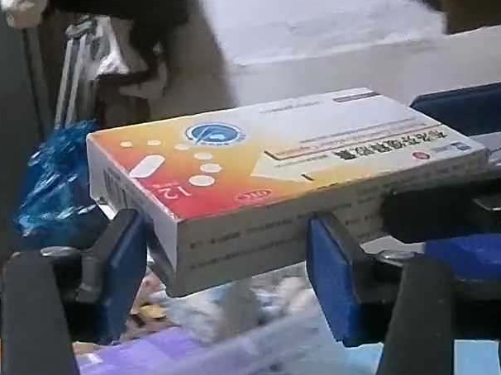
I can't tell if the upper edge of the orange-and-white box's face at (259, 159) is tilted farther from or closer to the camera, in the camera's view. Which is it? farther from the camera
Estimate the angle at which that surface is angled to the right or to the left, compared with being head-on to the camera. 7 deg to the right
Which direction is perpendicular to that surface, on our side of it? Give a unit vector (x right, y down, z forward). [0.06, -0.83, -0.55]
